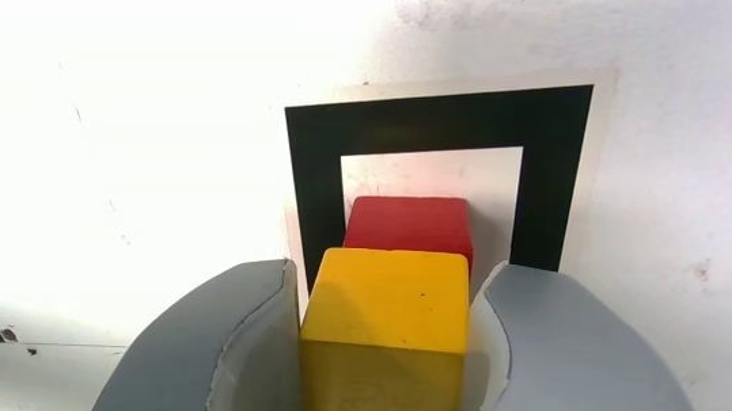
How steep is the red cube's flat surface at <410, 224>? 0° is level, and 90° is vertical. 87°.
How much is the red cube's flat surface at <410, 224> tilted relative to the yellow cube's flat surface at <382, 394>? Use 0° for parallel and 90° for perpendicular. 84°.
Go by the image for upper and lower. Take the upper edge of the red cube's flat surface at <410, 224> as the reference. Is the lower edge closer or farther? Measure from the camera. Closer.
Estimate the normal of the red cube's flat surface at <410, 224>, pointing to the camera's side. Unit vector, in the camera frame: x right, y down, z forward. (0.00, -0.93, -0.37)
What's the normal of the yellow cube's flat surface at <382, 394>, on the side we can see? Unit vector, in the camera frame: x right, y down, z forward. (-0.14, 0.27, -0.95)
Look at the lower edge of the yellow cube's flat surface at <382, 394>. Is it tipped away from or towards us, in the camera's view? Away.
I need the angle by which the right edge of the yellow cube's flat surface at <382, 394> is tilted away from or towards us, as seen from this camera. Towards by 9°.
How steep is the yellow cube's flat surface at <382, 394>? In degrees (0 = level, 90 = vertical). 10°.
